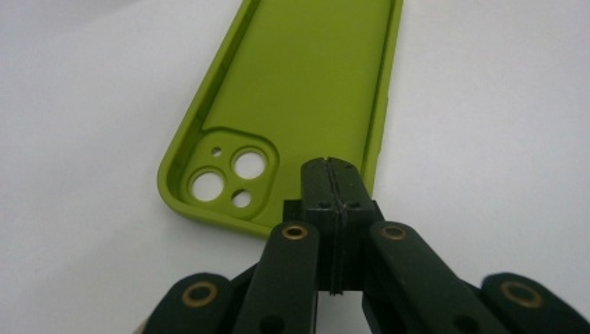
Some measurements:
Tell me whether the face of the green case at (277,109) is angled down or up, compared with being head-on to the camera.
up
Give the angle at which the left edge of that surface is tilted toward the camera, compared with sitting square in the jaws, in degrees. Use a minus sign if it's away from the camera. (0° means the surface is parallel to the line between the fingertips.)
2
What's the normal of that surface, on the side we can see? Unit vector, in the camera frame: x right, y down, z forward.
(0.04, -0.40, -0.92)
